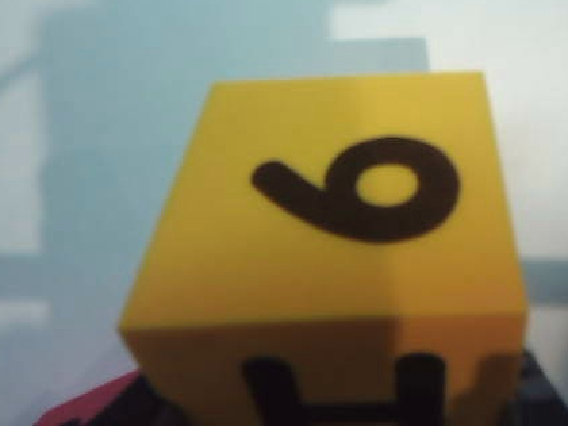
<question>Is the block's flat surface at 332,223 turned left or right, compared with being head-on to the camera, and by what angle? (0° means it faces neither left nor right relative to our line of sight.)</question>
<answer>Left by 11°.</answer>
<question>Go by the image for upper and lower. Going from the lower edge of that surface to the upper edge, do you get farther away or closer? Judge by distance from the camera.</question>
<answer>Farther away.</answer>
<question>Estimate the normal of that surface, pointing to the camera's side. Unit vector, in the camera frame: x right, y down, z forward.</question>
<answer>(-0.20, -0.62, -0.76)</answer>
